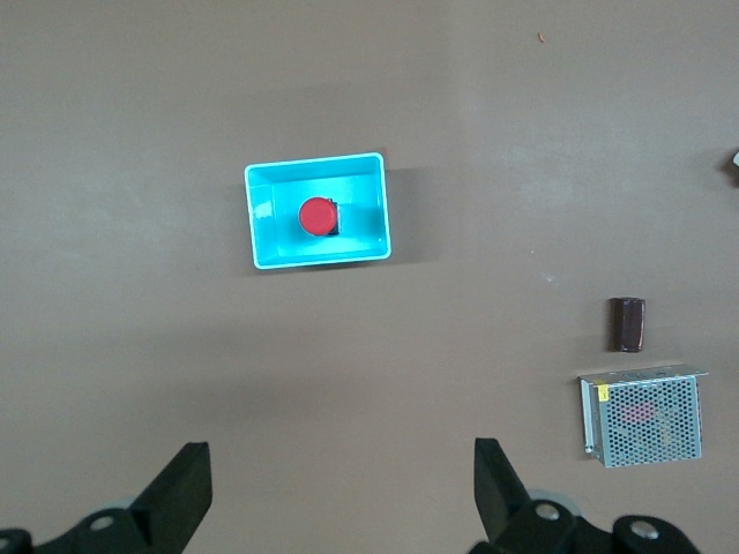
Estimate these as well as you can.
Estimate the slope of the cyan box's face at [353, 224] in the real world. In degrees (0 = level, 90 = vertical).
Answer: 0°
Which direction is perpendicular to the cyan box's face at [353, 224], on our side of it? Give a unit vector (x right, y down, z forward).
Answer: x=-0.03, y=0.07, z=-1.00
